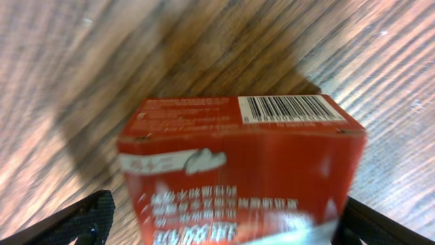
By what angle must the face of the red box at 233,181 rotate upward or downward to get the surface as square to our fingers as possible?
0 deg

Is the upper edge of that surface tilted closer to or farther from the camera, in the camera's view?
closer

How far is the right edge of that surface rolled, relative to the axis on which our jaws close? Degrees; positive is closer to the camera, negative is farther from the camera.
1

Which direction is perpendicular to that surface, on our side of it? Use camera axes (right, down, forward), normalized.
(-0.02, 0.42, -0.91)

